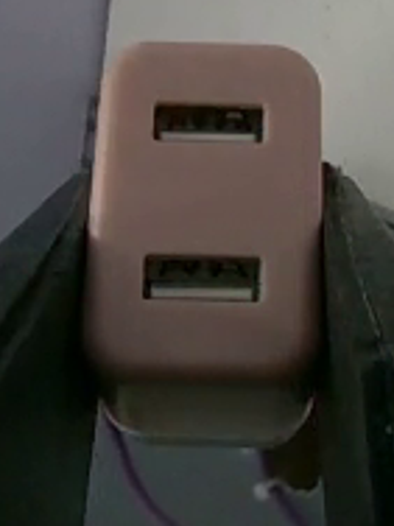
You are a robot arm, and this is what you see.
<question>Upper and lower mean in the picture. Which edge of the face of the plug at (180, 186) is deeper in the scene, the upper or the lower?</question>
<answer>Upper.</answer>
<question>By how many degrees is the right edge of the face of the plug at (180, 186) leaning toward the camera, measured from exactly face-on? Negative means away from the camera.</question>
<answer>3</answer>
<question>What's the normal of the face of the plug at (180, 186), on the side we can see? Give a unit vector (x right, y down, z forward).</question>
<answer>[-0.04, -0.22, -0.97]</answer>
